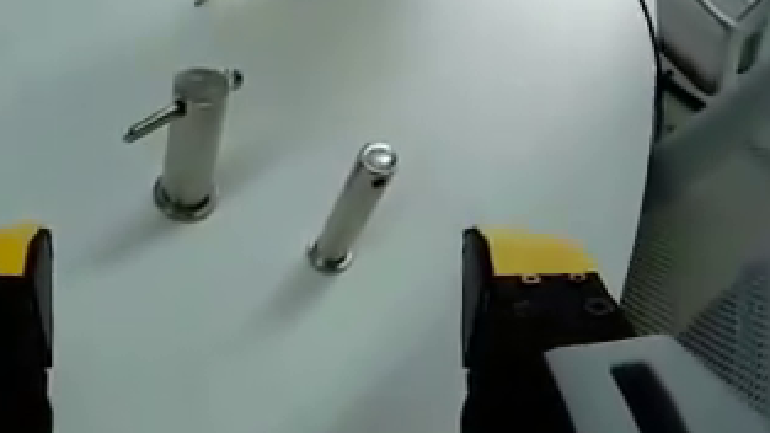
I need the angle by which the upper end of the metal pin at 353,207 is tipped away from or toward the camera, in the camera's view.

50 degrees toward

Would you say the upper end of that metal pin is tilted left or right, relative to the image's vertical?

right

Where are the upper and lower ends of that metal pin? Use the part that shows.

385,144 and 320,270

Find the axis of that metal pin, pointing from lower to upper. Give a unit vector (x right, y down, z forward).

(0.33, -0.58, -0.74)

